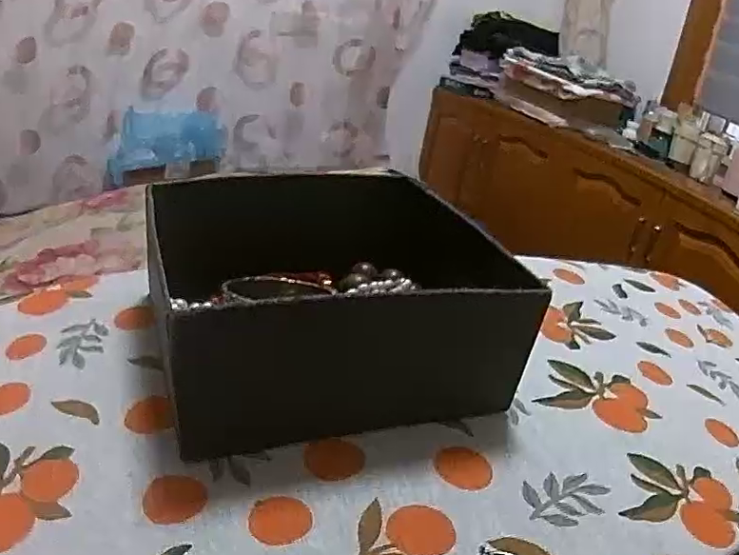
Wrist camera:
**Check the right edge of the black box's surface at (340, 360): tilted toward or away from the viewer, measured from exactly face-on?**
Away

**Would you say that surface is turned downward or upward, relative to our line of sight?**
Down

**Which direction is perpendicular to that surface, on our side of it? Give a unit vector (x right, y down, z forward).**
(0.36, 0.47, -0.81)

